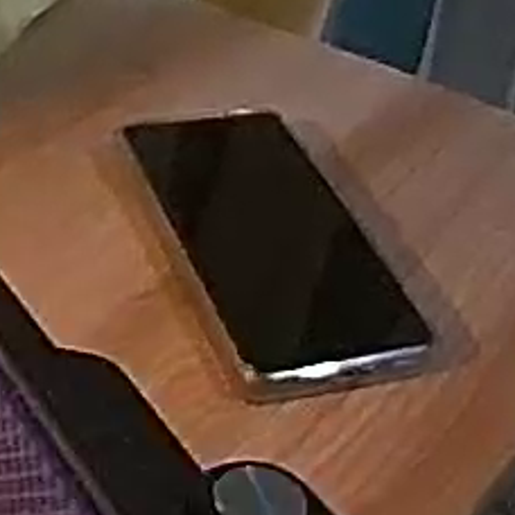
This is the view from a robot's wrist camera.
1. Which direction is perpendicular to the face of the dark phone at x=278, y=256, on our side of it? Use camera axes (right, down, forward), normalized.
x=0.17, y=-0.82, z=-0.55
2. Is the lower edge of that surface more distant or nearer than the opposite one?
nearer
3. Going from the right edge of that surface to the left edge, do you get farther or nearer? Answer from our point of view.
nearer
